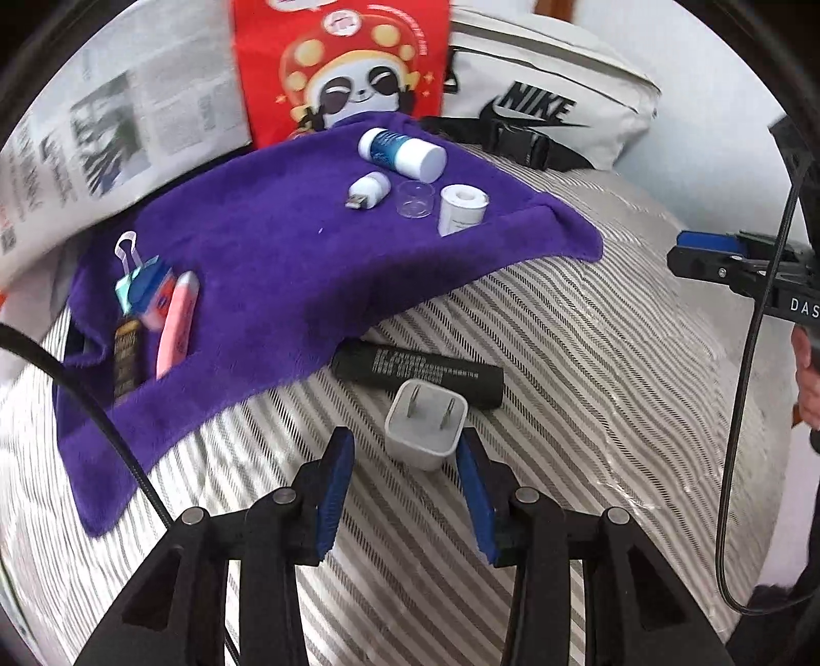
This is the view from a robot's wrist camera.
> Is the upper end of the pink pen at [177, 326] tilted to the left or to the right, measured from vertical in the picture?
right
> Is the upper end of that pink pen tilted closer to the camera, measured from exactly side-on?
no
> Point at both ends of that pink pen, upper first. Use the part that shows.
[194, 272] and [165, 381]
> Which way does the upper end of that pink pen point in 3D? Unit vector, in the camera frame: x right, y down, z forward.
[-0.21, -0.80, 0.57]
